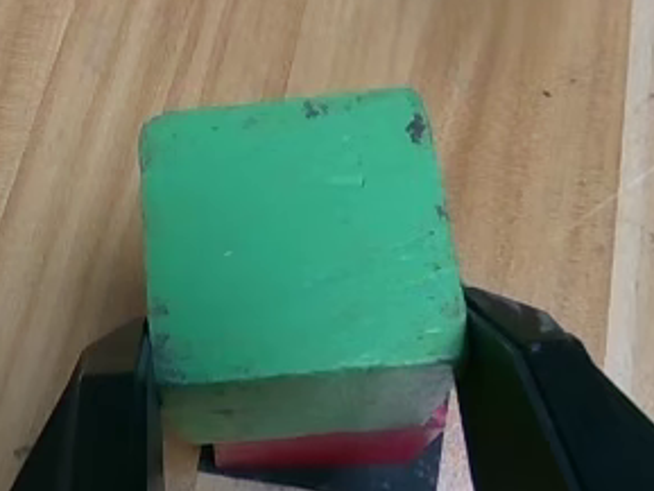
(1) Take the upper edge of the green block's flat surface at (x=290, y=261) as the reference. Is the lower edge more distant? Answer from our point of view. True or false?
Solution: False.
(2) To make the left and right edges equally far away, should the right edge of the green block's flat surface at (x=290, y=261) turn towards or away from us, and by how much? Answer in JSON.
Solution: {"turn": "towards", "degrees": 1}
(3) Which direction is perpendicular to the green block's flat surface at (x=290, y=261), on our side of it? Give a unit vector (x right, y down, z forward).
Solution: [0.05, -0.41, -0.91]
